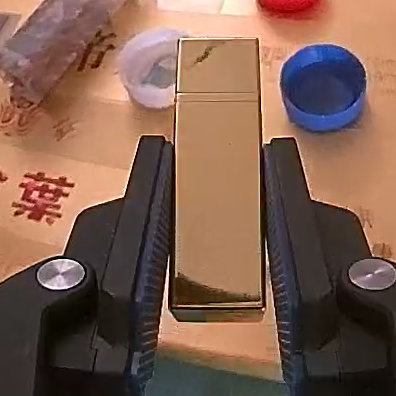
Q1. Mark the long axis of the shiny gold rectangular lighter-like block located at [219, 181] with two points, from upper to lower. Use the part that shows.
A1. [222, 38] and [215, 323]

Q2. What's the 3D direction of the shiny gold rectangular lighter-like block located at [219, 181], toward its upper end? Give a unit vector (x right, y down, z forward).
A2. (0.04, -0.95, 0.31)

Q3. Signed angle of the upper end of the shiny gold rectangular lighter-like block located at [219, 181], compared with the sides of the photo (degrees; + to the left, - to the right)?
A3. -1

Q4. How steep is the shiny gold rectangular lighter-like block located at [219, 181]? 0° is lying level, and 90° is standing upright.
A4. 7°

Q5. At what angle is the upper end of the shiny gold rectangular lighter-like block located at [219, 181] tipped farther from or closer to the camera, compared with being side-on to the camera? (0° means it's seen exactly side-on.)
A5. farther by 21°

